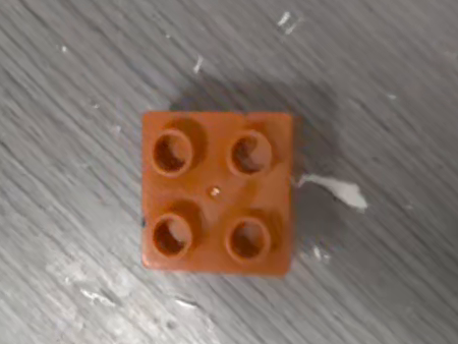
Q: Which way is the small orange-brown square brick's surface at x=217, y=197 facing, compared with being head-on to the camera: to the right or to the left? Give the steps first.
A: Normal (right, down, forward): (-0.20, 0.12, -0.97)
Result: to the left
